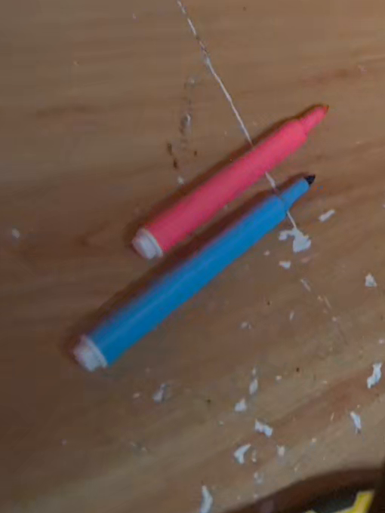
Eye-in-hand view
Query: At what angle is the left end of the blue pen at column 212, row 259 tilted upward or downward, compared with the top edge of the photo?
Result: down by 39 degrees
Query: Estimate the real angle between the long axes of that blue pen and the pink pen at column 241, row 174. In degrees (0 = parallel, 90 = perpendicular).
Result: 3 degrees
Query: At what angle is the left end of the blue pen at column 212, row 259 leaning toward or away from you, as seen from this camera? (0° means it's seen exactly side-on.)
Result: toward by 18 degrees
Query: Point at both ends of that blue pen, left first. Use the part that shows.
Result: column 81, row 365 and column 313, row 176
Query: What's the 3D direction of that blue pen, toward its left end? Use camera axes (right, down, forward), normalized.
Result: [-0.76, 0.59, -0.27]
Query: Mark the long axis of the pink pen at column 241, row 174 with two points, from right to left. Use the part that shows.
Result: column 326, row 106 and column 139, row 254
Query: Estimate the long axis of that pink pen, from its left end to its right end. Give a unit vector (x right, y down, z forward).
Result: [0.73, -0.63, 0.26]
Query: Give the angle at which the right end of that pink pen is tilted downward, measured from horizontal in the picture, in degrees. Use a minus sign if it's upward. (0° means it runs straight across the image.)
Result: -38
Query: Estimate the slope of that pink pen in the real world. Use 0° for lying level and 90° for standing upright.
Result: 1 degree
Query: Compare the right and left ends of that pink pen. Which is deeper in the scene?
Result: right
